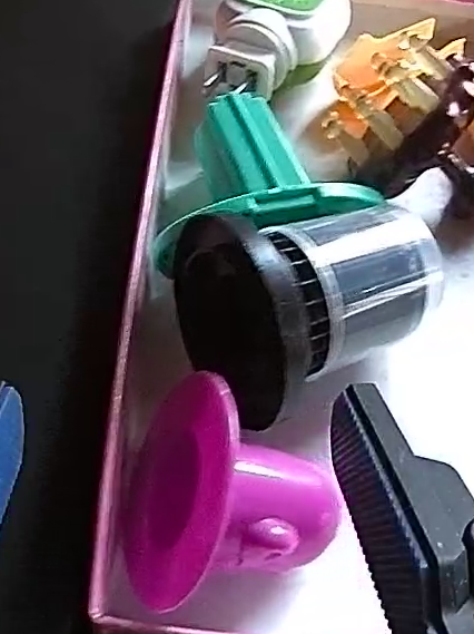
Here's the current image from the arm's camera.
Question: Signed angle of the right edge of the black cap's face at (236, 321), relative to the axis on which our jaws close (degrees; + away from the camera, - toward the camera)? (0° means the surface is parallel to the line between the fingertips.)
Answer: -62

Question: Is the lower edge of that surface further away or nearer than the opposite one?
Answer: Further away

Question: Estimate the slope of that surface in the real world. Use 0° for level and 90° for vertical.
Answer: 75°

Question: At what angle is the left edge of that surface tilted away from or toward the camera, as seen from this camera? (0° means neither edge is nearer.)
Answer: Away by 58°

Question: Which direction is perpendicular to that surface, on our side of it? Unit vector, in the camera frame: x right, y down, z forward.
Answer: x=-0.83, y=0.18, z=-0.52

